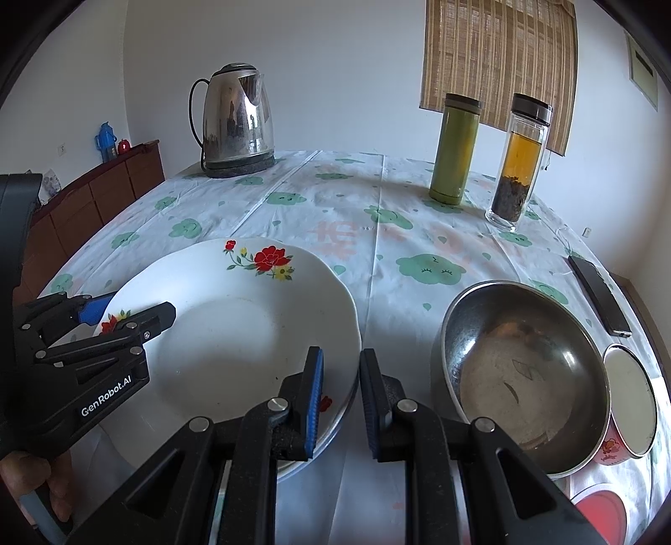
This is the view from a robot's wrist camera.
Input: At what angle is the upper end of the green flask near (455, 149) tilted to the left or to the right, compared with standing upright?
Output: 1 deg left
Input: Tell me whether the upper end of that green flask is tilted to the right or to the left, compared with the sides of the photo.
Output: Right
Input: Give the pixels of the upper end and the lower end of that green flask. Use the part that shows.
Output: (463, 95) and (444, 204)
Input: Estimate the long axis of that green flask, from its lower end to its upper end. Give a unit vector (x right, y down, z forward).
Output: (0.03, -0.79, -0.61)
